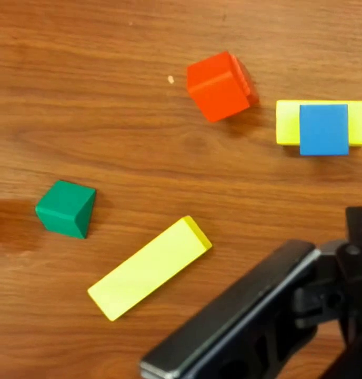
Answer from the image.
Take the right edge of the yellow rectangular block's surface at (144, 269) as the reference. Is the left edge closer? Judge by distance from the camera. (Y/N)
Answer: N
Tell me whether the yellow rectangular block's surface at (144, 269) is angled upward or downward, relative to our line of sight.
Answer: down
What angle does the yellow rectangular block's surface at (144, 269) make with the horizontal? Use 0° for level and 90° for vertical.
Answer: 2°
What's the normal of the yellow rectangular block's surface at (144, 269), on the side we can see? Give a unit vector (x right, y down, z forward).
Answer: x=-0.36, y=0.09, z=-0.93
